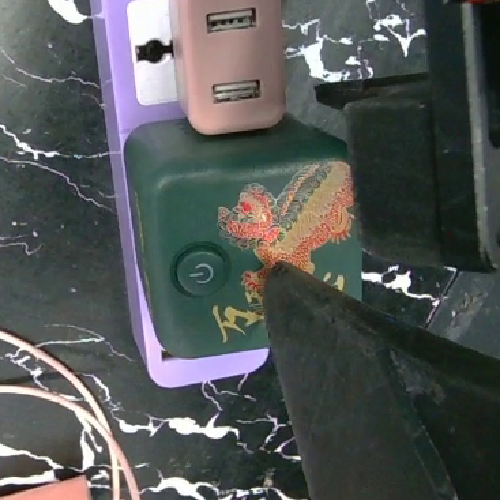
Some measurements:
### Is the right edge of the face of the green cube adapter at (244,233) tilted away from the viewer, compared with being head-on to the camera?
yes

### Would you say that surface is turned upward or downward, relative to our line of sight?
down

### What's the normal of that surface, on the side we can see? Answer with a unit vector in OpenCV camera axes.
[0.30, 0.34, -0.89]

